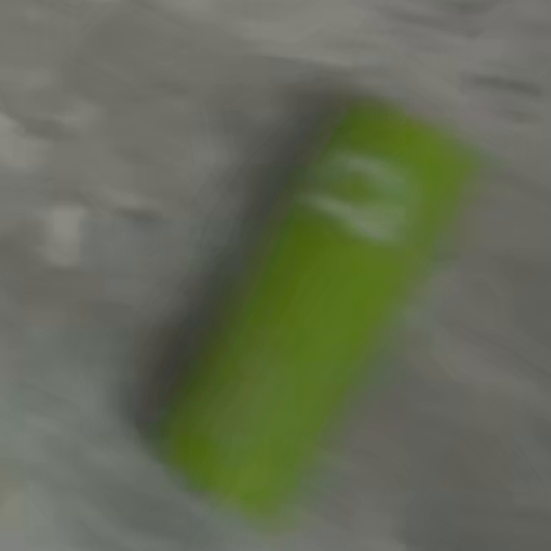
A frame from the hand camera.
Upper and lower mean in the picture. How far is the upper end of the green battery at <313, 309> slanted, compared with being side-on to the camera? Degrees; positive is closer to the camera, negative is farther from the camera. 0
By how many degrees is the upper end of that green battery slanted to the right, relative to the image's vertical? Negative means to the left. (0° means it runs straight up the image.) 30
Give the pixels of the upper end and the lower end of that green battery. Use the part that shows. <421, 119> and <207, 496>
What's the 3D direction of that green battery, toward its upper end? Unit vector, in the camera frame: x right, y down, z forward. [0.50, -0.87, 0.01]
